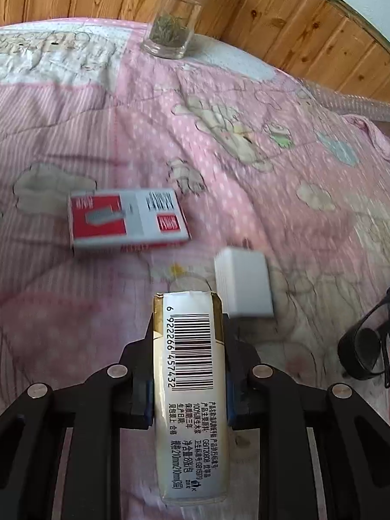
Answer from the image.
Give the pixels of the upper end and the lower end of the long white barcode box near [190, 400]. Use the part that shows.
[189, 291] and [192, 505]

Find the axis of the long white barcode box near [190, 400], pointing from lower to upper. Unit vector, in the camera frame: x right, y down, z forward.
[-0.02, -0.91, 0.42]

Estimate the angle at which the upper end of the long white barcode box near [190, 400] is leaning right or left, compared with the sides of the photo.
Left by 1°

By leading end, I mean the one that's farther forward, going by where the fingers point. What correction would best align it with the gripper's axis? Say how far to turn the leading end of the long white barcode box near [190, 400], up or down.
Turn it down by 48°

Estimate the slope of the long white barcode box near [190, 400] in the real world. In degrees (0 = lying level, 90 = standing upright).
1°

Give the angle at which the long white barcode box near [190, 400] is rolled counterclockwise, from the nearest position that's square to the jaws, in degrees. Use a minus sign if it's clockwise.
1

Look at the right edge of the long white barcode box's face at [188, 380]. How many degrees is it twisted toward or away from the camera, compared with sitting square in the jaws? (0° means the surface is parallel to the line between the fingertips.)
Away by 5°

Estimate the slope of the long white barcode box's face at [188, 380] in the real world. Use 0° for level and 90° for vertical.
14°

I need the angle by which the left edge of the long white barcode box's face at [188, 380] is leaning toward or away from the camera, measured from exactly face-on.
Toward by 6°

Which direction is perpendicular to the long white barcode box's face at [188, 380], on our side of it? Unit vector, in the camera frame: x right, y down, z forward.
[0.12, -0.43, -0.89]

